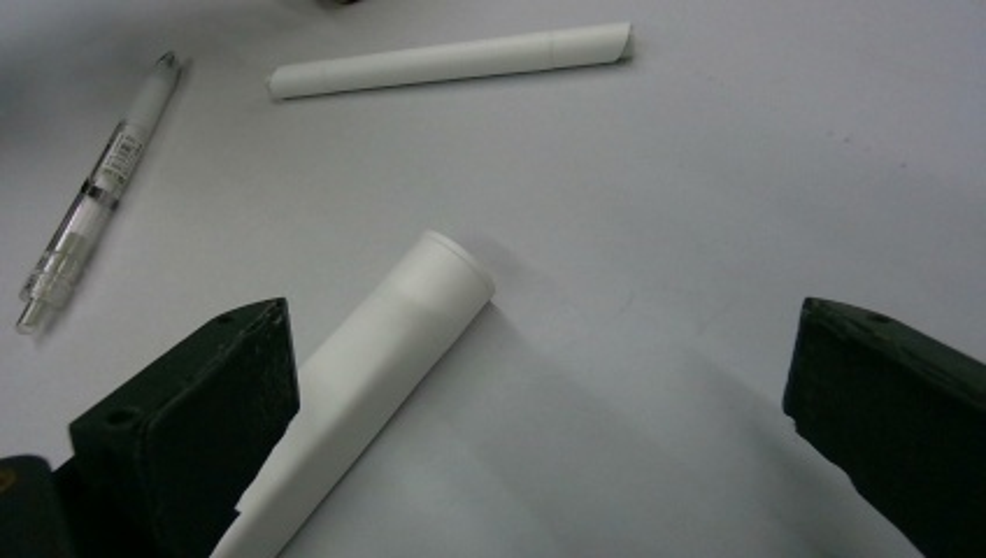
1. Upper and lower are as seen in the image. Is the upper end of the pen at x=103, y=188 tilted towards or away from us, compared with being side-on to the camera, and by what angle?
33 deg away from us
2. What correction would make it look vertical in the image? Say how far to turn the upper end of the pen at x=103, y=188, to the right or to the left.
Turn it 29 deg to the left
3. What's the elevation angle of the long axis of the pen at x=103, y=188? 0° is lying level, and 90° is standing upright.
0 deg
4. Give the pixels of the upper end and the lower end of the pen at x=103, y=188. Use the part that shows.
x=176, y=56 and x=23, y=332
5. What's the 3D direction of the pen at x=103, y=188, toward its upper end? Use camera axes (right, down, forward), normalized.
(0.02, -0.85, 0.52)
